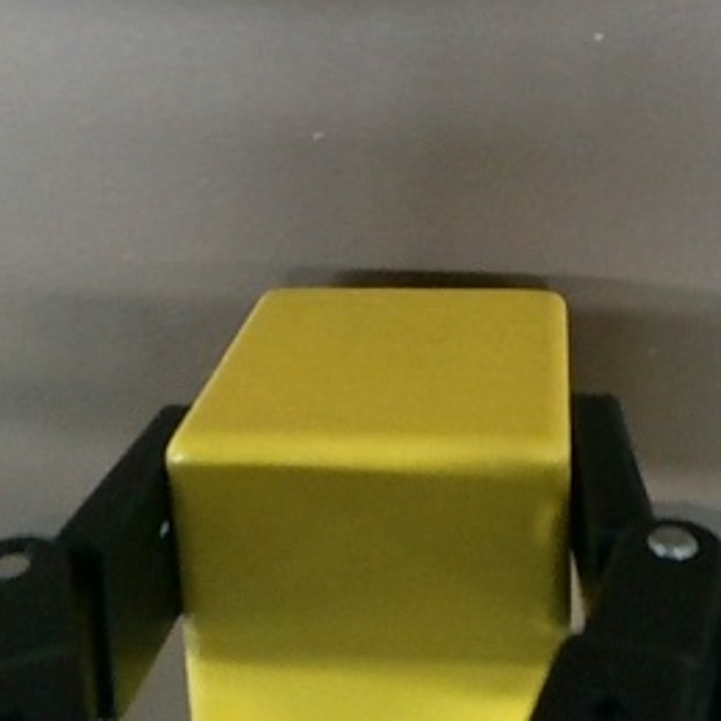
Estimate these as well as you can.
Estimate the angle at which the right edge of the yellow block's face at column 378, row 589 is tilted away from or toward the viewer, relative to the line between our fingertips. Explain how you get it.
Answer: Normal (right, down, forward): (-0.19, 0.43, -0.88)
Line between the fingertips: (1.00, 0.00, -0.08)
Result: 7 deg toward.
